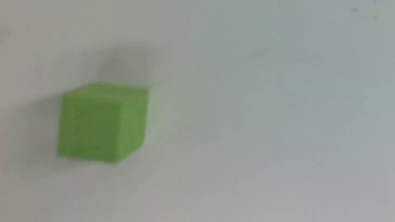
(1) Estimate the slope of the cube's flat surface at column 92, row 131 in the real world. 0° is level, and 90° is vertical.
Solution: 0 deg
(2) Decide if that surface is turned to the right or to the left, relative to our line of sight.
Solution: left
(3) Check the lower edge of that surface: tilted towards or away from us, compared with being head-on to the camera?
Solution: away
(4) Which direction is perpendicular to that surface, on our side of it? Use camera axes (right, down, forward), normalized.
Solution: x=-0.33, y=0.21, z=-0.92
